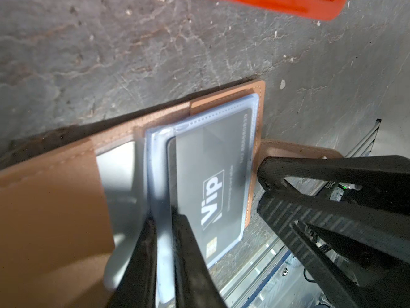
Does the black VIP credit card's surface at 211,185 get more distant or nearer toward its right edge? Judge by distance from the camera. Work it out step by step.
Normal (right, down, forward): x=0.68, y=0.38, z=-0.62
Result: more distant
